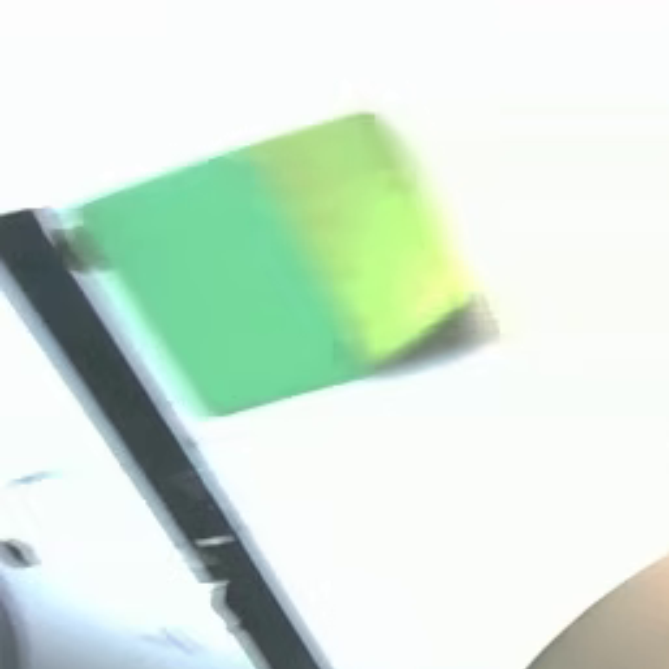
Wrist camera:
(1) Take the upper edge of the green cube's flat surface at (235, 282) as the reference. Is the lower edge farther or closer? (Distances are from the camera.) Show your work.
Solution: Normal (right, down, forward): [-0.49, 0.36, -0.80]
Result: farther
